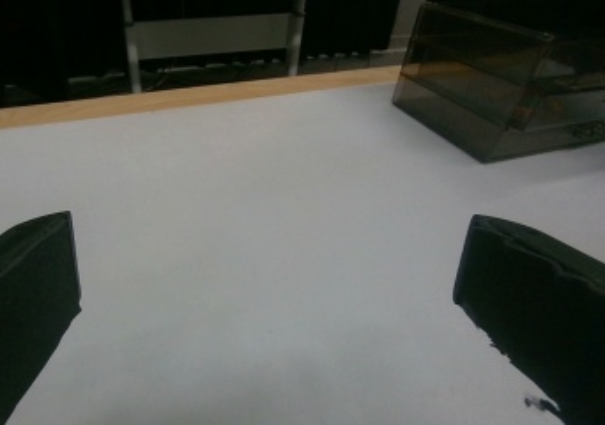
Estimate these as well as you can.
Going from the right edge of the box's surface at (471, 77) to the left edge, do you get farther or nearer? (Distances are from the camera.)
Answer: farther
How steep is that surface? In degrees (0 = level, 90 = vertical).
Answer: 89 degrees
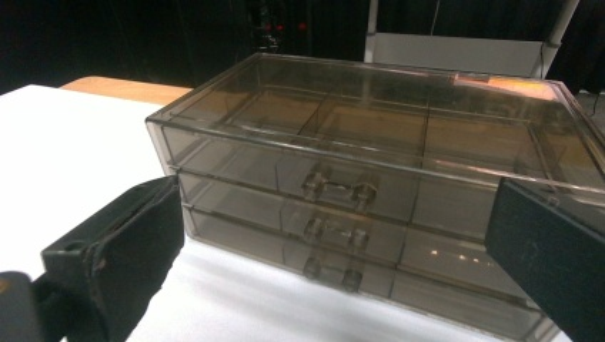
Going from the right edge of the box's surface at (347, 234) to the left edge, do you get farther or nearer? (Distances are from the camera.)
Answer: farther
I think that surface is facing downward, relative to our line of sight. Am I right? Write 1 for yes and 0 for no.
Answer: 1
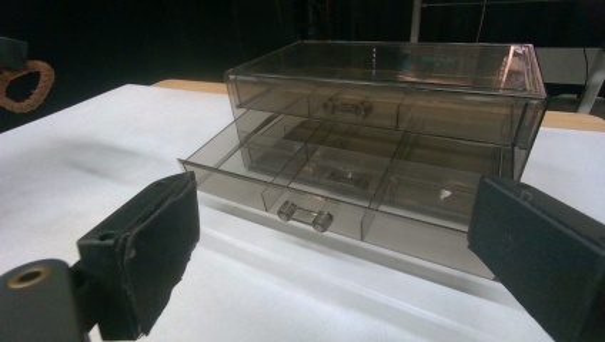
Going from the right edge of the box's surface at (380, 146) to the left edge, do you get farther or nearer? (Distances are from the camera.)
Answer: farther
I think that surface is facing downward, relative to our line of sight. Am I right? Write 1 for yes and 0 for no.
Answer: 1
